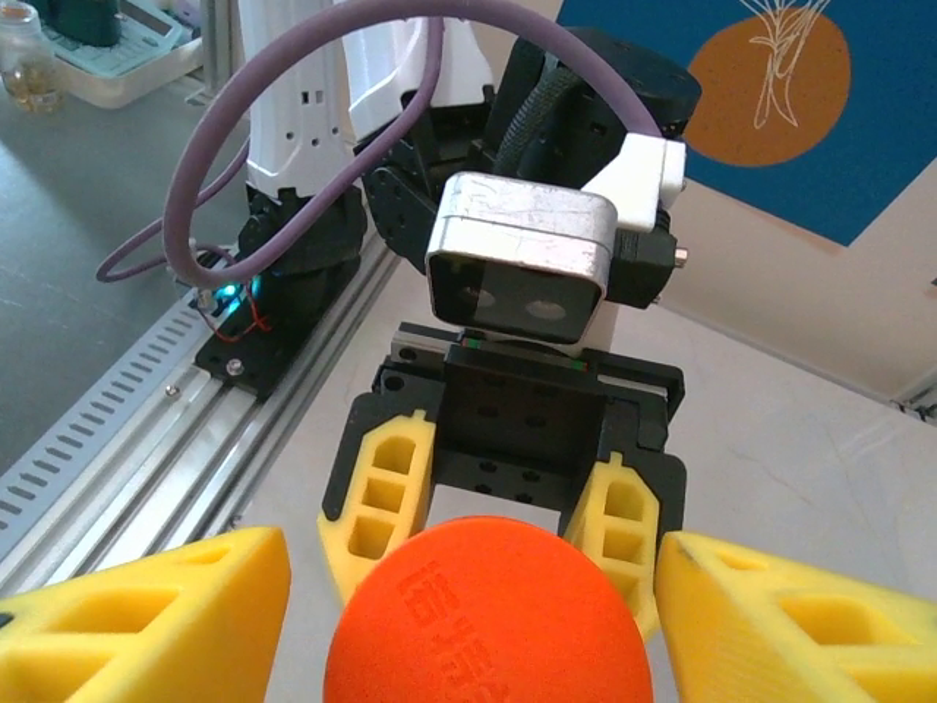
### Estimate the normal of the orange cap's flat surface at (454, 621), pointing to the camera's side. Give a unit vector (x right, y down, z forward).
x=-0.05, y=-0.36, z=-0.93

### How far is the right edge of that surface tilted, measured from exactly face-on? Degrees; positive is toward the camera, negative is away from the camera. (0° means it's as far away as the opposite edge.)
4

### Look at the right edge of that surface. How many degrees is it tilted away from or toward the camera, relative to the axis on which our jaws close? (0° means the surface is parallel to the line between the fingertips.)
3 degrees toward

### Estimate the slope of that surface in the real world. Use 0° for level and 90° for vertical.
27 degrees

